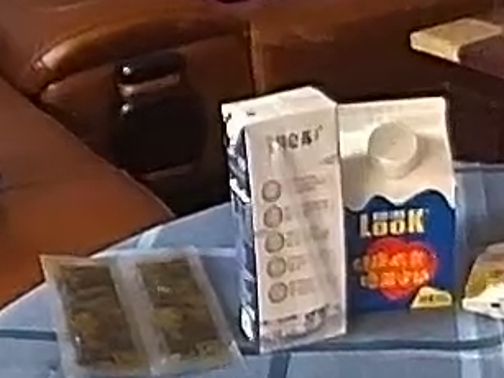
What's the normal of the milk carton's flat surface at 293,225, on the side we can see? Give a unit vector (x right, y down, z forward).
[0.31, 0.32, -0.89]

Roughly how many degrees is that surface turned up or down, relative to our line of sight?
22° down

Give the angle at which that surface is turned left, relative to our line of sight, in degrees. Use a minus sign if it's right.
-22

